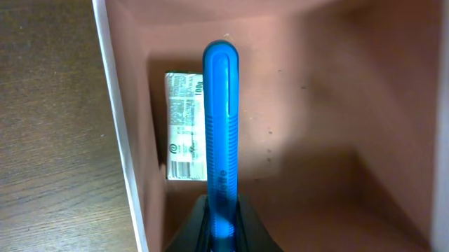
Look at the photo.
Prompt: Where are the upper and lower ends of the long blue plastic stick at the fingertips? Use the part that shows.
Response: <222, 40> and <222, 251>

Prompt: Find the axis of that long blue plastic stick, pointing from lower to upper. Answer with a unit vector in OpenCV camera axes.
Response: x=0.00, y=-0.95, z=-0.30

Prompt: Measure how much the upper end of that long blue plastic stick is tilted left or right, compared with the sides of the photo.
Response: 0 degrees.

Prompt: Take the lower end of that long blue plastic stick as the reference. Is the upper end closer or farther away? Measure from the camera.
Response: Closer.

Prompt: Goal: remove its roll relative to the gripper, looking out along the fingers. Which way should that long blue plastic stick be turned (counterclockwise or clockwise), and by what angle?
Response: 0 degrees.

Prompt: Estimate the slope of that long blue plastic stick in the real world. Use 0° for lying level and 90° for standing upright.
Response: 9 degrees.

